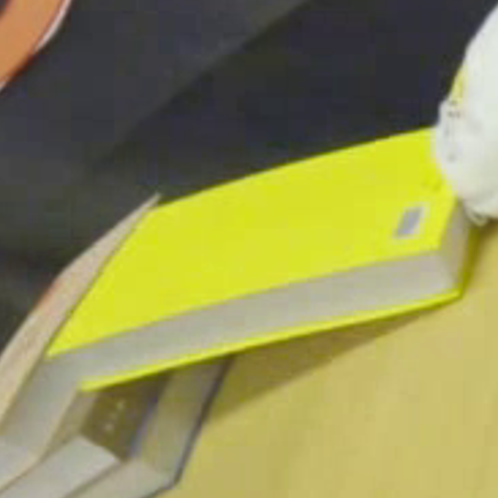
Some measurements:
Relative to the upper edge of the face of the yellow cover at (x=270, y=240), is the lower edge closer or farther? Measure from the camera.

Closer

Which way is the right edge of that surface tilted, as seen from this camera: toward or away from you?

Toward

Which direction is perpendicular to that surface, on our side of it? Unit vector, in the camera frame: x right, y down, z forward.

[-0.48, -0.75, -0.45]

